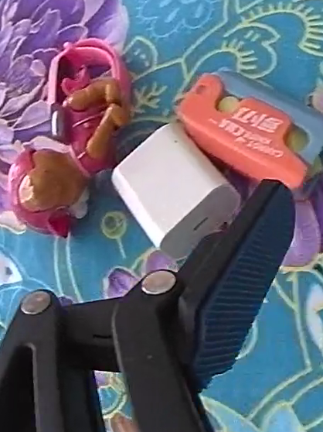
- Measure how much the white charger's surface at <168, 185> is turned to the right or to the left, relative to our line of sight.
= To the left by 25 deg.
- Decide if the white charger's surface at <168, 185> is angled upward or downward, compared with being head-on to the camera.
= Upward.
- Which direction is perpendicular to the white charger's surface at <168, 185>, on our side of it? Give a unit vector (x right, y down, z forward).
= (-0.41, -0.34, -0.85)
